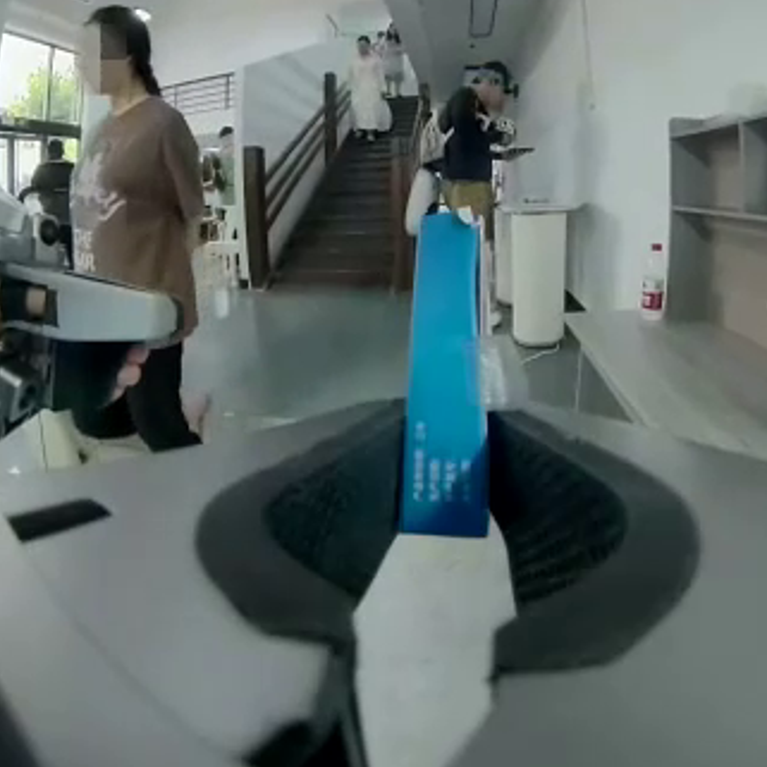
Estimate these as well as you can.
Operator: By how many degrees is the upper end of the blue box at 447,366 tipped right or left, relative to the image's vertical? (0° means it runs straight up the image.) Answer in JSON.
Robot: {"direction": "right", "degrees": 1}
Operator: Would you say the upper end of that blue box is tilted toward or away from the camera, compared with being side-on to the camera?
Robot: away
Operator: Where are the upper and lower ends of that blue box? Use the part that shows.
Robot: 450,209 and 443,538
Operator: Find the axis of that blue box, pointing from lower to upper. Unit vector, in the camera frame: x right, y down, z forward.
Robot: (0.08, -0.99, 0.11)
